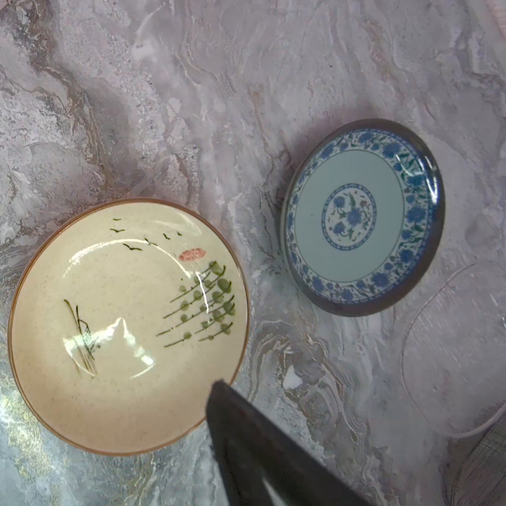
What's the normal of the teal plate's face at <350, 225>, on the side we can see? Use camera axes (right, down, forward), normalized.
(0.62, 0.18, -0.76)
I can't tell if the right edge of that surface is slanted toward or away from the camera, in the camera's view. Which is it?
Away
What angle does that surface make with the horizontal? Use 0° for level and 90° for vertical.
1 deg
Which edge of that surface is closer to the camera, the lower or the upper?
Upper
